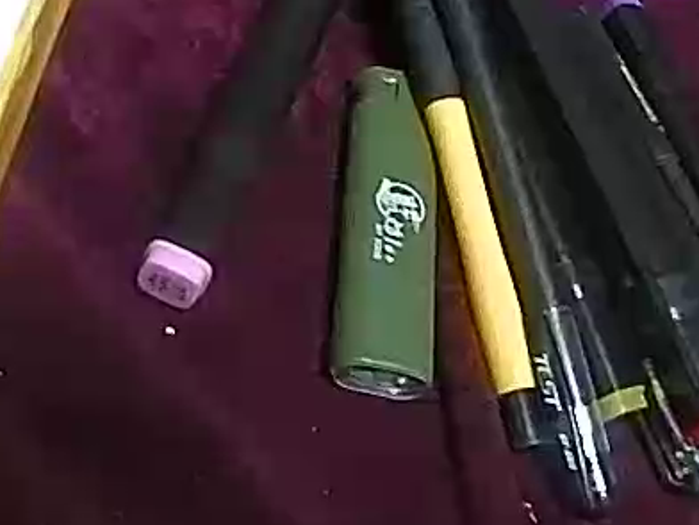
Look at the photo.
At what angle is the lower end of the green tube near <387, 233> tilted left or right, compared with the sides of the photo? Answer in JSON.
{"direction": "left", "degrees": 2}
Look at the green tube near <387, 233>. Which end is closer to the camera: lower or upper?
The lower end.
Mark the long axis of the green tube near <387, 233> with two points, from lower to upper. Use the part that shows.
<381, 398> and <392, 68>
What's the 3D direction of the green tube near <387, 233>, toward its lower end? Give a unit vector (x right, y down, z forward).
(-0.04, 0.84, -0.54)
